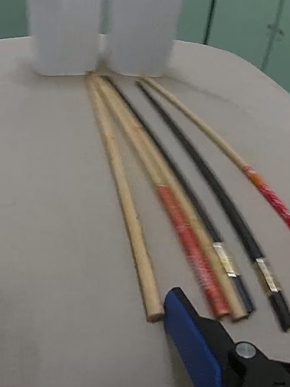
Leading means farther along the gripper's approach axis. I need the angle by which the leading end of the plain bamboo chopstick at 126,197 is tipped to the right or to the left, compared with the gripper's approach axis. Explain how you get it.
Ends: upper 88,76; lower 156,321
Axis, lower to upper (right, down, forward): x=-0.24, y=-0.72, z=0.65
Fingers: x=-0.25, y=-0.17, z=0.95
Result: 6° left
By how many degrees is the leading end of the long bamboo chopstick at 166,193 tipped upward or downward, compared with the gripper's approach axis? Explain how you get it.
Ends: upper 96,75; lower 222,318
Axis, lower to upper (right, down, forward): x=-0.34, y=-0.72, z=0.61
Fingers: x=-0.25, y=-0.17, z=0.95
Result: 36° up
